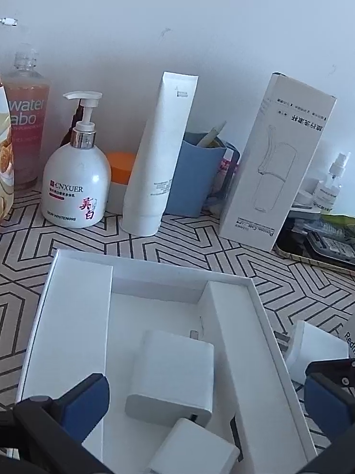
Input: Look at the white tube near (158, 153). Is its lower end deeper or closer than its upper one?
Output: deeper
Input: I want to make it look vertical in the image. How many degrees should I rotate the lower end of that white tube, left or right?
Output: turn it right by 16 degrees
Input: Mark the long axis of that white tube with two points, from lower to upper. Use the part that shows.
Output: (136, 236) and (184, 72)
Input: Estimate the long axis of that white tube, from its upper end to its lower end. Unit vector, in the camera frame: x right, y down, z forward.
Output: (-0.27, 0.86, 0.44)
